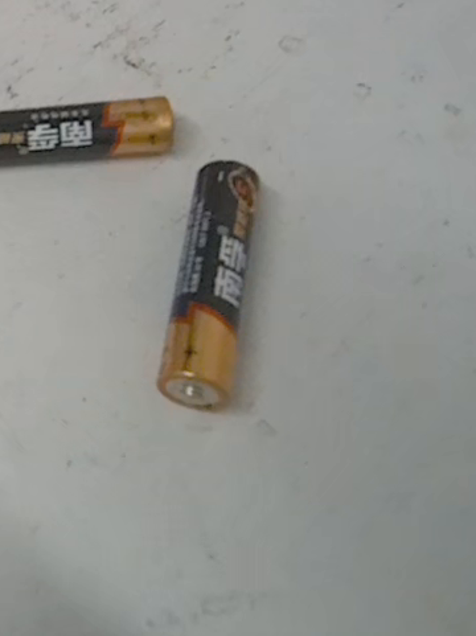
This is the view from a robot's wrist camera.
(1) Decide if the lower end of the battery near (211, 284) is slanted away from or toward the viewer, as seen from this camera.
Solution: Toward the viewer
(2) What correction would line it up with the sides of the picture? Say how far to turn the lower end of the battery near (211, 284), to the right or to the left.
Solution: Turn it to the right by 8°
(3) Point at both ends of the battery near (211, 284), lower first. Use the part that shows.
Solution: (194, 408) and (229, 161)
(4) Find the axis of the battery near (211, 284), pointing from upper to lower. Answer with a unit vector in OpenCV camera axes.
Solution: (-0.13, 0.85, -0.51)
